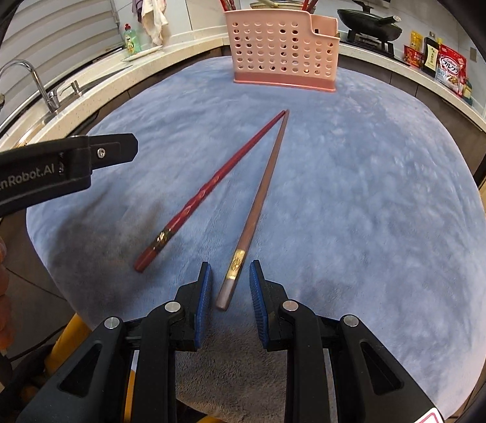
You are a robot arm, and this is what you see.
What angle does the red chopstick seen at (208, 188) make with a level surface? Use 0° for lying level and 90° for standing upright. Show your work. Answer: Ends: lower (136, 270); upper (285, 110)
Axis, upper to lower (right, down, forward): (-0.54, 0.71, -0.45)
Up: (-0.07, -0.57, -0.82)
Result: 0 degrees
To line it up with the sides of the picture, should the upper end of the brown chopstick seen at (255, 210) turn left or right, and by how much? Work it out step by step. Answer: Ends: upper (288, 109); lower (219, 309)
Result: turn it 19 degrees left
